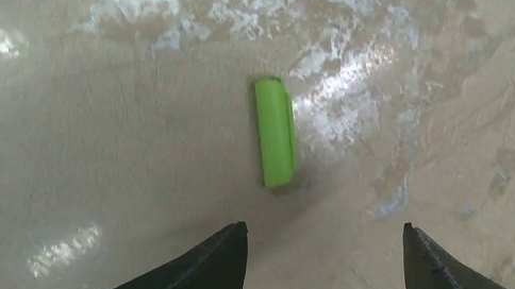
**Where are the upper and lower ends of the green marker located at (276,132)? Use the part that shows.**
(271,77) and (282,186)

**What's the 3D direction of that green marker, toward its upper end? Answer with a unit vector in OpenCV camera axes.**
(-0.11, -0.98, -0.18)

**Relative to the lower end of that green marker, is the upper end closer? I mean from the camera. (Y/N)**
Y

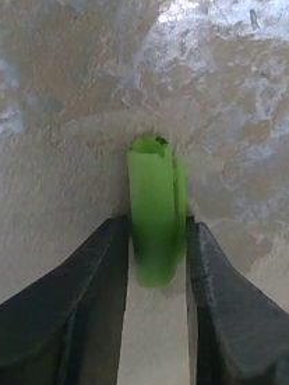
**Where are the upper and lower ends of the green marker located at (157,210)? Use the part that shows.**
(155,136) and (160,286)

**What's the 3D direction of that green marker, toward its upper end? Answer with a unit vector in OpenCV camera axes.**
(-0.04, -0.87, -0.50)

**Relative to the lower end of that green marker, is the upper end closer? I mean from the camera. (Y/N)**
Y

